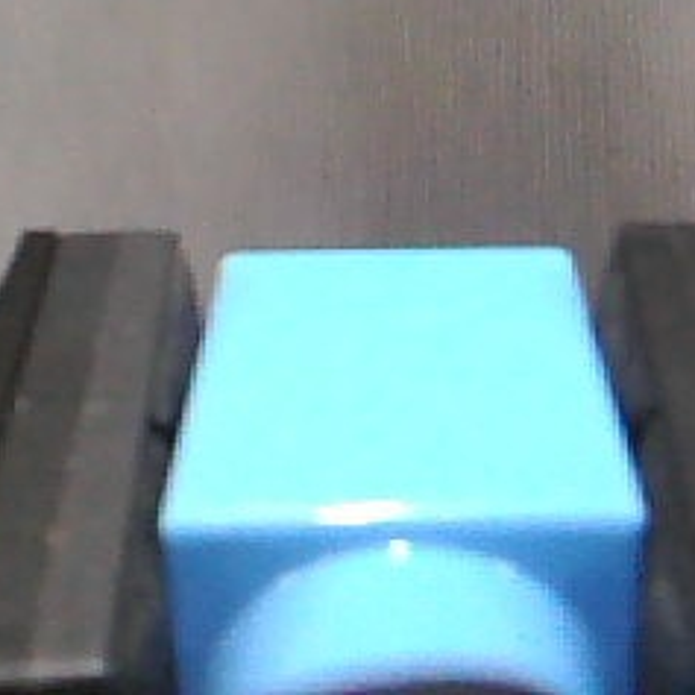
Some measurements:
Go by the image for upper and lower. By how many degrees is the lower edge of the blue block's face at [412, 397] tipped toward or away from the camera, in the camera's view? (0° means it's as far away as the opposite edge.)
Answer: 51 degrees toward.
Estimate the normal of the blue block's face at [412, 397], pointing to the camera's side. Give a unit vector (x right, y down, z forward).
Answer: (-0.02, -0.80, -0.60)
